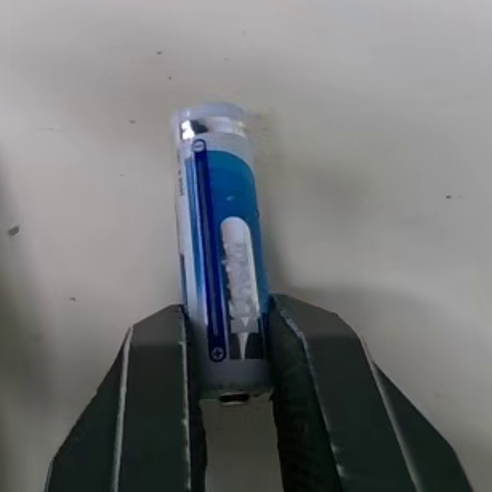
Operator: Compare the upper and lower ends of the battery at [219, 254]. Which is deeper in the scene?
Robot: Upper
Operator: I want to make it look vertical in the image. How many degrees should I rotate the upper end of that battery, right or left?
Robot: Turn it right by 6°
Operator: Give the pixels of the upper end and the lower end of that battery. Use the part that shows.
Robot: [204, 104] and [234, 402]
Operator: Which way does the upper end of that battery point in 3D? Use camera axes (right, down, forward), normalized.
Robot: x=-0.11, y=-0.93, z=0.35
